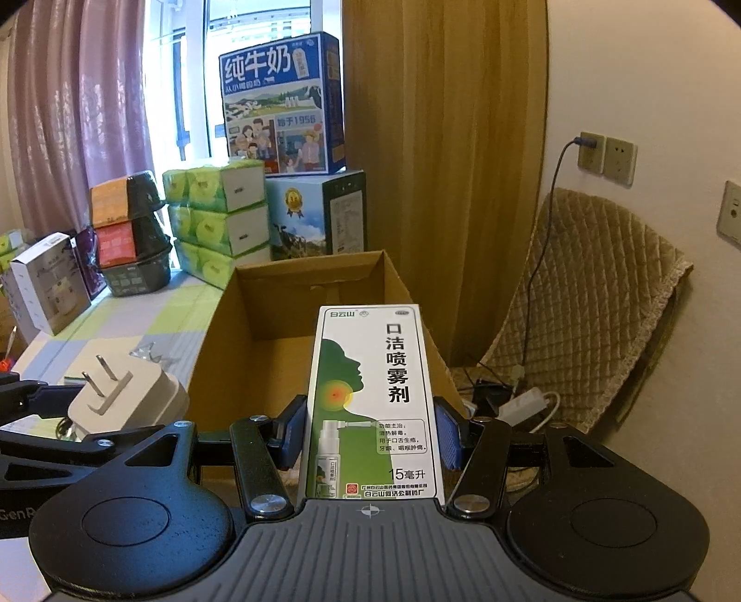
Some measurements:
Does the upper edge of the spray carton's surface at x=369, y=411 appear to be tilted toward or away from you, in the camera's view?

Away from me

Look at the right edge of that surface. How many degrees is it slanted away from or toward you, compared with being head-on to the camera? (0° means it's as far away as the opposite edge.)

Toward me by 1 degree

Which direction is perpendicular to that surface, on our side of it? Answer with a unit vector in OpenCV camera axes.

[-0.01, -0.76, -0.65]

